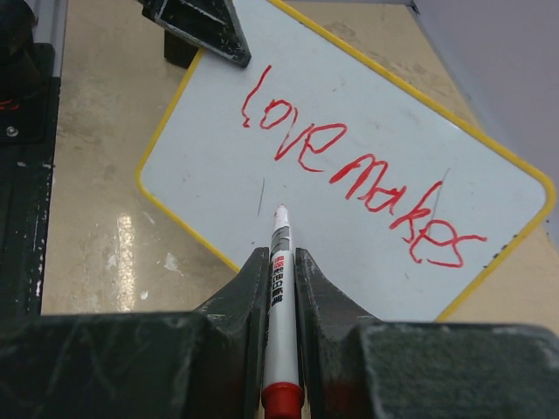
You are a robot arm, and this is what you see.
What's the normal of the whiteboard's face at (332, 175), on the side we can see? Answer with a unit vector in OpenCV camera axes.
[-0.27, 0.07, -0.96]

